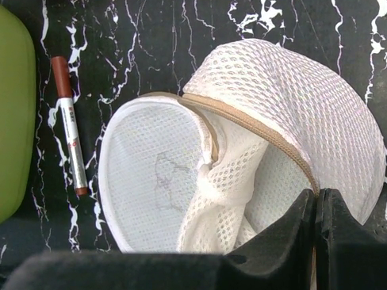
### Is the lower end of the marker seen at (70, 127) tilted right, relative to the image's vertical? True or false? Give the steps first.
Ends: lower (82, 195); upper (58, 56)
Result: True

